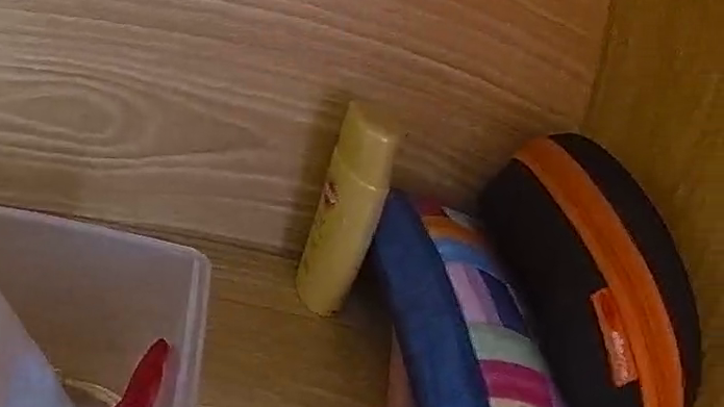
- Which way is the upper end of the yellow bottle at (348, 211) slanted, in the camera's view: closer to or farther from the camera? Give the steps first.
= Ends: upper (376, 109); lower (313, 311)
Axis, lower to upper (right, down, forward): (0.33, -0.85, -0.41)
Result: closer to the camera
